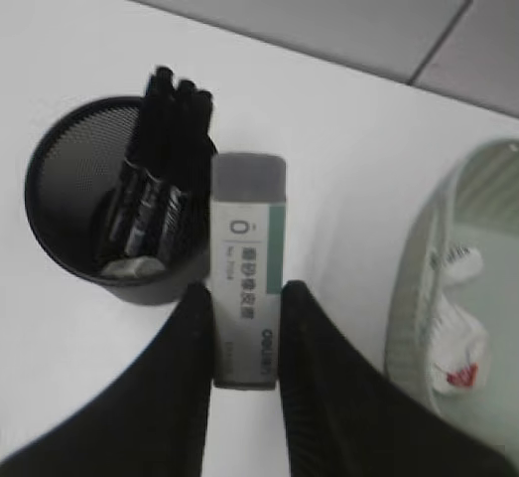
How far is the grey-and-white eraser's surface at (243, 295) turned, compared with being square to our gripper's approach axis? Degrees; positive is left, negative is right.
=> 0
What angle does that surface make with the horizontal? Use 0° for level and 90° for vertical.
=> 30 degrees
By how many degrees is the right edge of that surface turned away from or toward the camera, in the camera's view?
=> 1 degree away
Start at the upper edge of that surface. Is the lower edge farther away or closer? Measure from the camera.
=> farther away
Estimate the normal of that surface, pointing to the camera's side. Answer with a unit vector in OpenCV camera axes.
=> (0.04, 0.28, -0.96)
